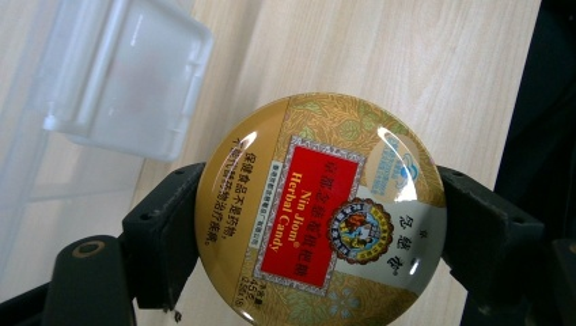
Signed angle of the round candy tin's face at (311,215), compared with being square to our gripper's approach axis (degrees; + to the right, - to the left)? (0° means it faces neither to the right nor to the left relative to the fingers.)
-1
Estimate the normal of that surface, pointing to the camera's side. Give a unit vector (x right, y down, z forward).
(-0.02, 0.02, -1.00)
